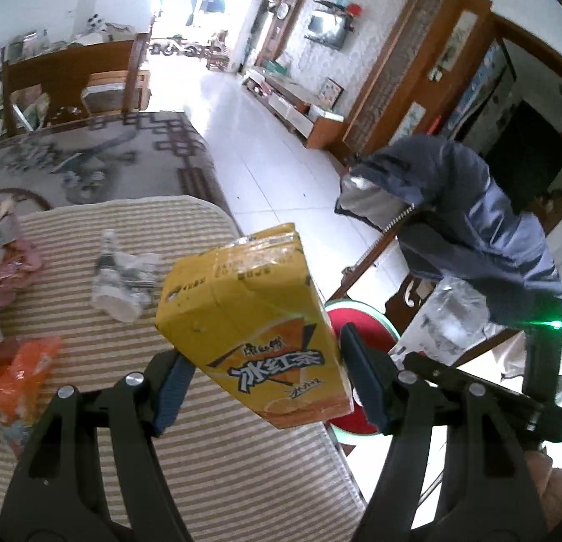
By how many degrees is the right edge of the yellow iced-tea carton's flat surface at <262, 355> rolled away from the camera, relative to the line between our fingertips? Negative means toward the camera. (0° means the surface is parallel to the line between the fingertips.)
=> 2
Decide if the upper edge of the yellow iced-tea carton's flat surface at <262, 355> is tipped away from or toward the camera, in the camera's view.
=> Toward.
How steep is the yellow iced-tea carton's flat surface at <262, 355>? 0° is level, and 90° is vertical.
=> 72°.
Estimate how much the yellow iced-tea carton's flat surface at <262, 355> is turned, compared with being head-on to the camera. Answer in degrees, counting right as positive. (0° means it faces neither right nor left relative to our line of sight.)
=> 2
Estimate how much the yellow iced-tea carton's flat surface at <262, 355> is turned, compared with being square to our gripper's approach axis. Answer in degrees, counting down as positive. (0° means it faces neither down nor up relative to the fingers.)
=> 19
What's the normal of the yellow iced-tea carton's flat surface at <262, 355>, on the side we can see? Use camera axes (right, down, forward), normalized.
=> [0.07, 0.59, -0.81]
